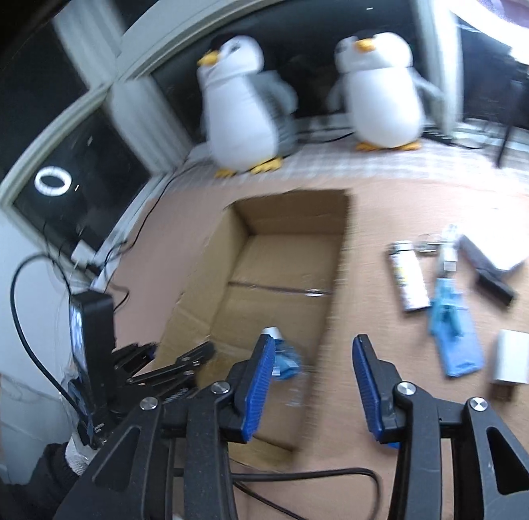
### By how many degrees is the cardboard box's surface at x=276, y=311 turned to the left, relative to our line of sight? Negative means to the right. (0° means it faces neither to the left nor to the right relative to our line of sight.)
27

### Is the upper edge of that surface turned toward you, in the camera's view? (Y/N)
N

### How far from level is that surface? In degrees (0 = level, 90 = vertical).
1°

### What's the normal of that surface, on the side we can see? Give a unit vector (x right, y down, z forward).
(-0.45, -0.55, -0.71)

